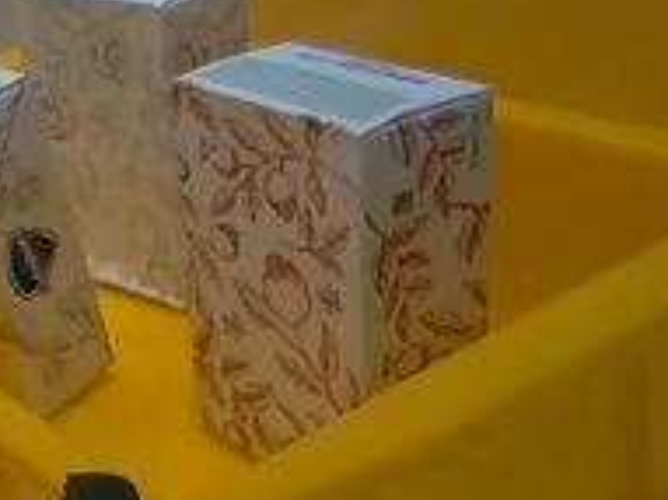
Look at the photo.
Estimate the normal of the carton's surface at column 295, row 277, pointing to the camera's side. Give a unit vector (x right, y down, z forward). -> (-0.69, 0.31, -0.65)
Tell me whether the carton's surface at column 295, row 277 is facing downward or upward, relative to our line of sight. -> Down.
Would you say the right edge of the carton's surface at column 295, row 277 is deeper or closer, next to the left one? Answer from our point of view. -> Closer.
